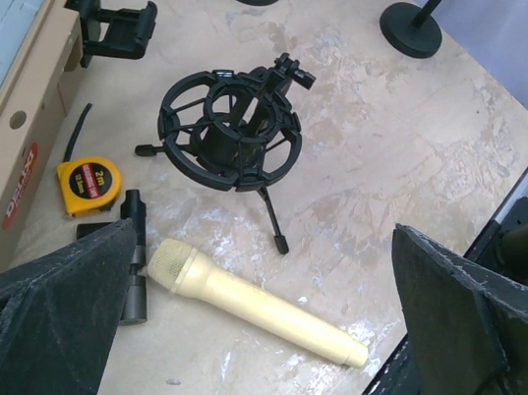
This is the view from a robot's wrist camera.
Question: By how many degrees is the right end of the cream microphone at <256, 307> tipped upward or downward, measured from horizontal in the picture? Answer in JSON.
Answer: {"direction": "down", "degrees": 27}

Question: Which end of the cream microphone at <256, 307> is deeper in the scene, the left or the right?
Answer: right

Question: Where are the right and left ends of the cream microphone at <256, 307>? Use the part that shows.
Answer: <366, 361> and <152, 254>

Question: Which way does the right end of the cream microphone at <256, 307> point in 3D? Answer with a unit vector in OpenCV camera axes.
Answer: [0.86, 0.48, 0.17]

